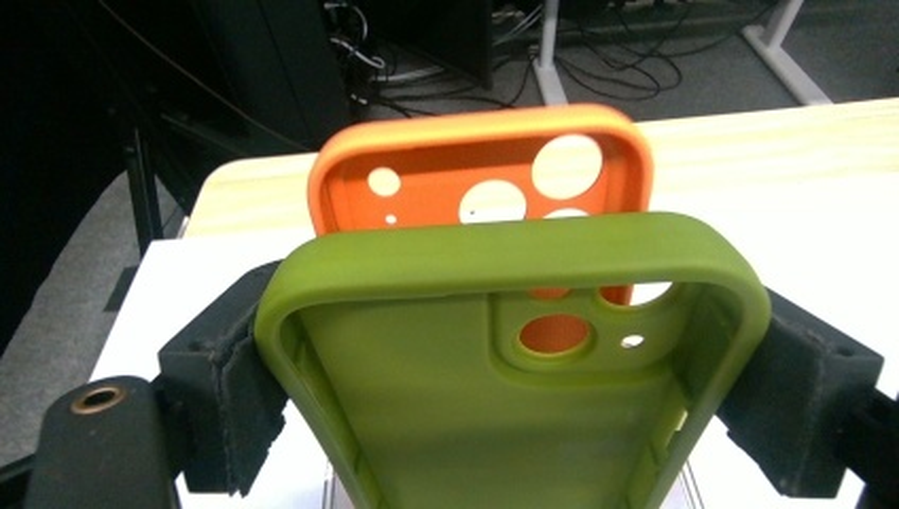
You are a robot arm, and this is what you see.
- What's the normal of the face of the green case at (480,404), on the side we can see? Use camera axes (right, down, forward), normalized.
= [0.03, 0.59, -0.81]
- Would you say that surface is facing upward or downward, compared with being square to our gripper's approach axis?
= downward
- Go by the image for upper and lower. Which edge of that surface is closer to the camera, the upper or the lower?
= the upper edge
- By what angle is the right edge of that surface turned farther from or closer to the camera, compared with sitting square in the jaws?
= 1° farther from the camera
